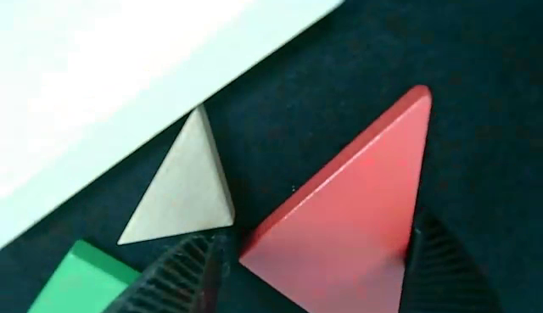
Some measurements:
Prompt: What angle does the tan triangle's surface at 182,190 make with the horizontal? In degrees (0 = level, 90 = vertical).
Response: 4 deg

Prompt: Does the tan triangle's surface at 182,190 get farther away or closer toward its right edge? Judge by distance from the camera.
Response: closer

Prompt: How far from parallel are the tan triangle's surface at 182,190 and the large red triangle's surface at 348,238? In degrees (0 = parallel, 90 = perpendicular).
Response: 5 deg

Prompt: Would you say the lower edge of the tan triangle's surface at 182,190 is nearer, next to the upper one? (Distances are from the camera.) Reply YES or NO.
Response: NO

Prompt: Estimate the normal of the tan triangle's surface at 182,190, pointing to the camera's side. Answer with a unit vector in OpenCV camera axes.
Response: x=-0.10, y=0.41, z=-0.90

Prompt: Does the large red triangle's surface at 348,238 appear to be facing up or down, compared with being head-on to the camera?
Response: down

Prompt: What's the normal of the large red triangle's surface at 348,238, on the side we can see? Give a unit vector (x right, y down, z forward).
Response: x=-0.02, y=0.44, z=-0.90

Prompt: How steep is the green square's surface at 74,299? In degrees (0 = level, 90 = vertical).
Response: 2 deg

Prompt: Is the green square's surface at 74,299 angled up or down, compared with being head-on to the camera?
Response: down

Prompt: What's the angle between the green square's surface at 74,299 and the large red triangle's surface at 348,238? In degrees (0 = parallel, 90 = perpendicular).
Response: 2 deg

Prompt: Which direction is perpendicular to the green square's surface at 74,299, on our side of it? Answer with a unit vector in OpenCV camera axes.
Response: x=-0.02, y=0.41, z=-0.91

